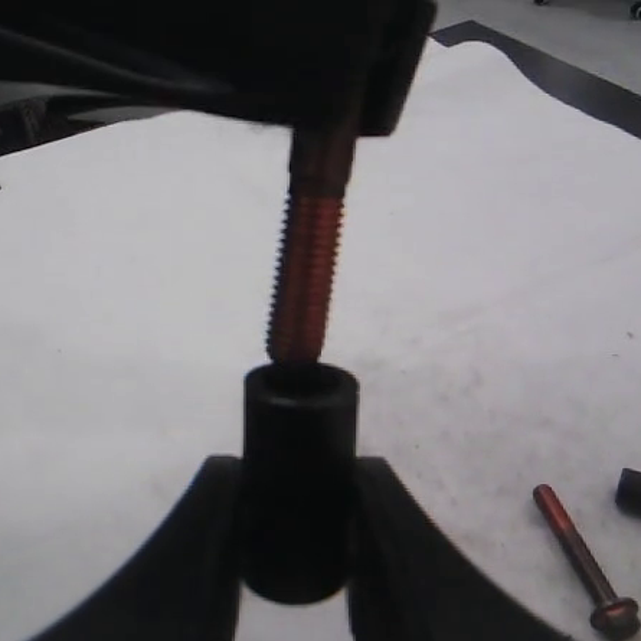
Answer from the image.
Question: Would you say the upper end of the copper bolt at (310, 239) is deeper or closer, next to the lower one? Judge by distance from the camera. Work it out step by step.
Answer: Ends: upper (325, 107); lower (295, 365)
Axis, lower to upper (right, down, forward): (0.12, -0.95, -0.28)
Result: closer

